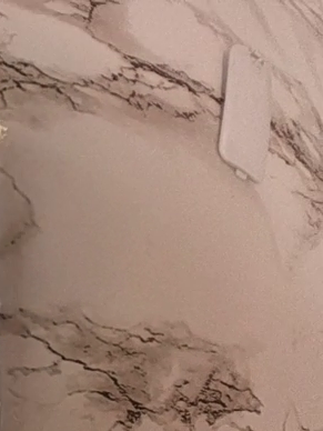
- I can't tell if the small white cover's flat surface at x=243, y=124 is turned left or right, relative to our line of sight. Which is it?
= Right.
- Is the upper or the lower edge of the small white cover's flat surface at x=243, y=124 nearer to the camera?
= Lower.
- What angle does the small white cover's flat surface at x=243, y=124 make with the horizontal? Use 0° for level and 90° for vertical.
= 3°.
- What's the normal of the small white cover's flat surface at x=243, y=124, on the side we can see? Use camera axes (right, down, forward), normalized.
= [0.55, -0.14, -0.82]
